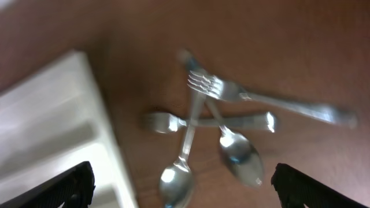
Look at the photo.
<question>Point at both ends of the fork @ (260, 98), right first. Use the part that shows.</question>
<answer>(357, 121) and (187, 81)</answer>
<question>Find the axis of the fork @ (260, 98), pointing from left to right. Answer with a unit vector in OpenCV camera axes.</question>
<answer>(0.94, 0.25, -0.22)</answer>
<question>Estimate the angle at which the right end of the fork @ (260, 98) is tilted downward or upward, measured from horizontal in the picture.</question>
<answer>13° downward.</answer>
